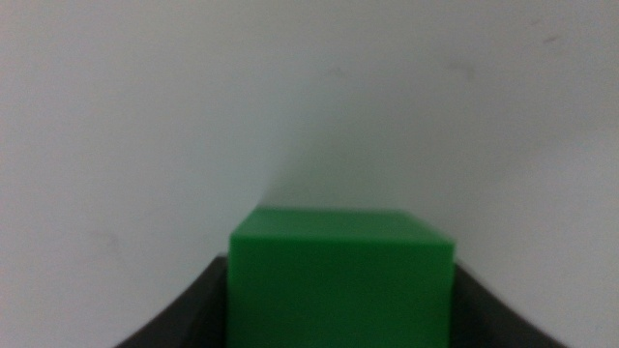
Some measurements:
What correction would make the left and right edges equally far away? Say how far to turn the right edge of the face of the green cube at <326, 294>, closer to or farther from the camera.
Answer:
turn it closer to the camera by 4 degrees
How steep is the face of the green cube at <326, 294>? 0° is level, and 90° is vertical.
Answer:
3 degrees
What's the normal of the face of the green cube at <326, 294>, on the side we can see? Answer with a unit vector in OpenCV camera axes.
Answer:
[0.03, 0.04, -1.00]
